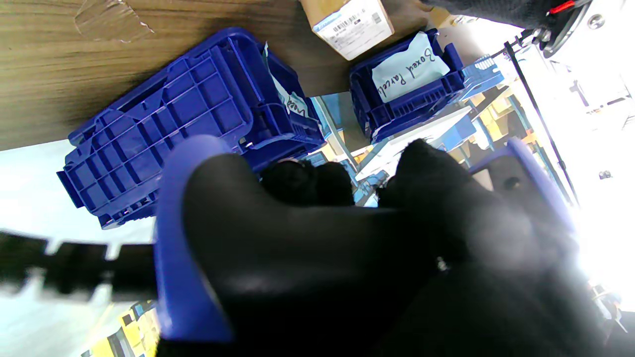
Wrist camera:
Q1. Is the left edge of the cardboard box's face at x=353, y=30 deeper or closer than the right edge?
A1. Closer.

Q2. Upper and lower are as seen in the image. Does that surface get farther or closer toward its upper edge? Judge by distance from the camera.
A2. Closer.

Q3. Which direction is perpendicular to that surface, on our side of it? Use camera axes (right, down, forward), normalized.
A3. [0.42, 0.90, -0.06]

